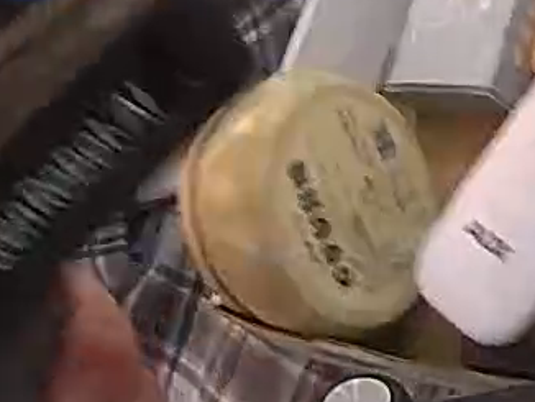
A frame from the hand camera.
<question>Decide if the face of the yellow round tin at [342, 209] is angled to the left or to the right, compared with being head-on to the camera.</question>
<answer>right</answer>
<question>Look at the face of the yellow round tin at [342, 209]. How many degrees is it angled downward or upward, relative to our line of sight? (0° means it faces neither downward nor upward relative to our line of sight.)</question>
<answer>up by 4 degrees</answer>
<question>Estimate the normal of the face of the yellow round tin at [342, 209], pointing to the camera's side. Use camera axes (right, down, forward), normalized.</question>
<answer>[0.55, -0.05, -0.83]</answer>
